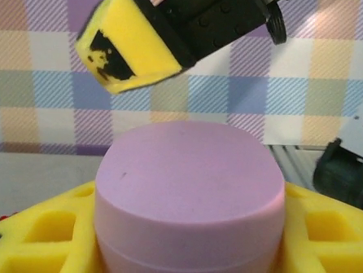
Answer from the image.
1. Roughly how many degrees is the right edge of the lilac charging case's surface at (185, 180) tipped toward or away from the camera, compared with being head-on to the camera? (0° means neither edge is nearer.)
0 degrees
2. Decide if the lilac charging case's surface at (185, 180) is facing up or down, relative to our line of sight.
up
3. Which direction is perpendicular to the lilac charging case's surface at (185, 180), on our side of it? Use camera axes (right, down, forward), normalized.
x=0.00, y=-0.94, z=-0.33
